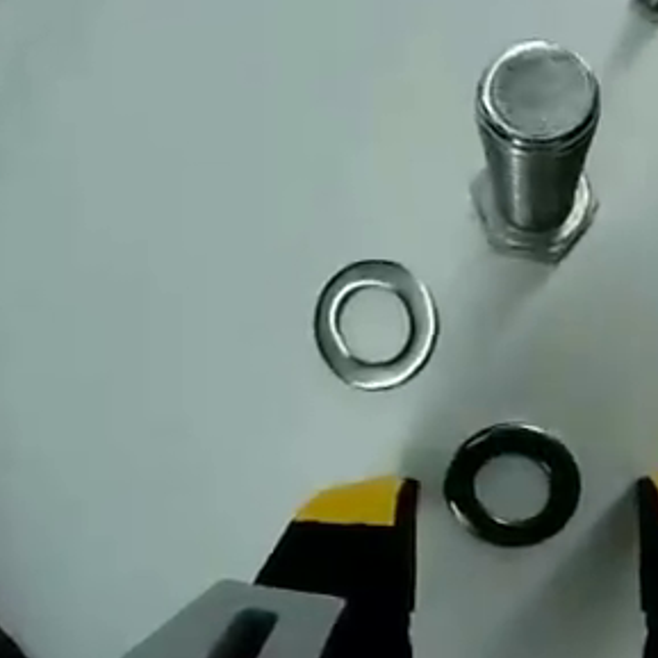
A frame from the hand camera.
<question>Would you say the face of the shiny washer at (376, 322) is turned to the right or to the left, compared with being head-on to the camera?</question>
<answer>to the left</answer>
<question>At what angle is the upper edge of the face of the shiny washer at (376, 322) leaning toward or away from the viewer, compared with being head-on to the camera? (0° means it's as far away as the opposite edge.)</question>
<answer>2 degrees away from the viewer</answer>
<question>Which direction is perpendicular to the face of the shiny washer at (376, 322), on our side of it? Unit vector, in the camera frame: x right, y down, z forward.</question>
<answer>(-0.40, -0.02, -0.92)</answer>
